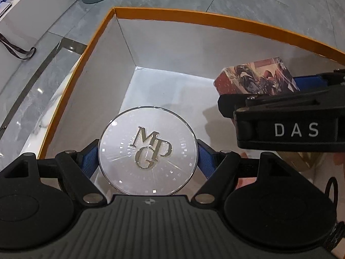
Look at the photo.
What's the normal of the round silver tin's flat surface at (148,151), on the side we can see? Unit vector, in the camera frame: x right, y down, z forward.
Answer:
x=0.13, y=-0.29, z=-0.95
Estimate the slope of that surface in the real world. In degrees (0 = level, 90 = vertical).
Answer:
11°
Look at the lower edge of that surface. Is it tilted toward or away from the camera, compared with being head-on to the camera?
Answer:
toward
